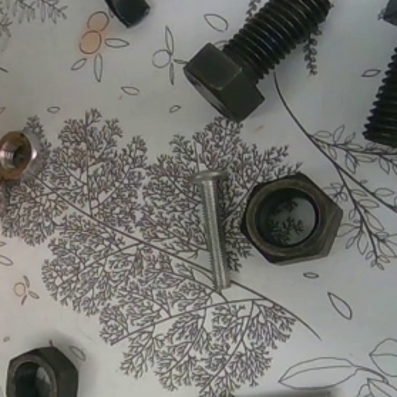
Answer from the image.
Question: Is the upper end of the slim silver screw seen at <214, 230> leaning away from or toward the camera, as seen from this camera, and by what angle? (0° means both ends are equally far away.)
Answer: 4 degrees away from the camera

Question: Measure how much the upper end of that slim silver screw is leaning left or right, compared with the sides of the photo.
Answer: 8 degrees left

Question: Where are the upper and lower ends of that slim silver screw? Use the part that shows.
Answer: <206, 171> and <223, 290>

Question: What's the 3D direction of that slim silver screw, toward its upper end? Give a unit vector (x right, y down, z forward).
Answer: [-0.14, -0.98, 0.12]

